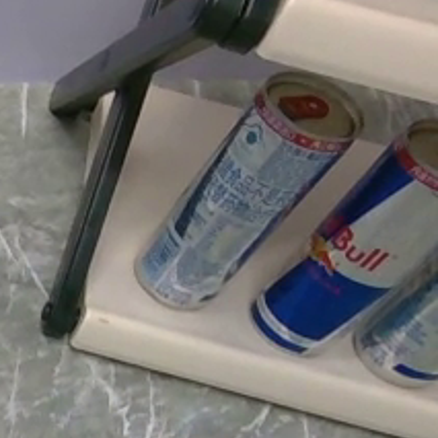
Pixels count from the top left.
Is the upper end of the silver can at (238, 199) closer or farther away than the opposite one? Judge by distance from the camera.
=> closer
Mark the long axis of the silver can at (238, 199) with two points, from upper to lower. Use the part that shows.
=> (334, 86) and (156, 298)
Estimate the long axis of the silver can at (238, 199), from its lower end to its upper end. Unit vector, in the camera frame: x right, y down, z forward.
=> x=0.50, y=-0.68, z=-0.54
